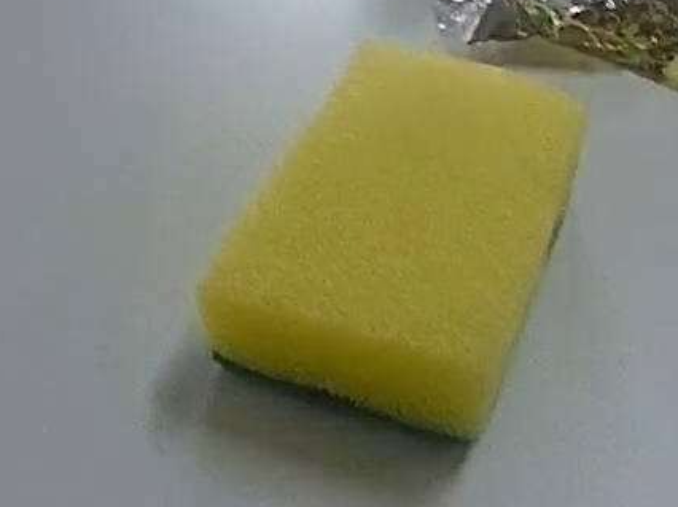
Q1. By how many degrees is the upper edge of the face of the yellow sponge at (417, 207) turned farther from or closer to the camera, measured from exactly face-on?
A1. 46° farther

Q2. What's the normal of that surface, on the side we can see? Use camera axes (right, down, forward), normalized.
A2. (0.05, -0.68, -0.74)

